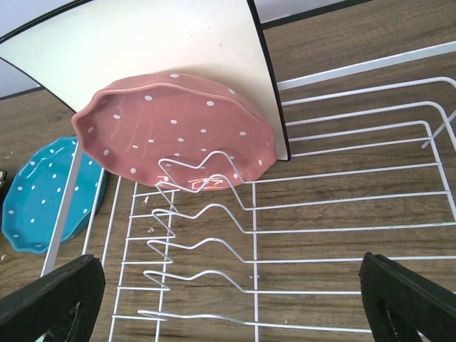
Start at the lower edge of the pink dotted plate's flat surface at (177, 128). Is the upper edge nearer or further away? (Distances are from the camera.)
Nearer.
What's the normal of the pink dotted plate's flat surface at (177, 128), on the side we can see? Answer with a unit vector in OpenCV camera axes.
[-0.03, 0.88, -0.47]
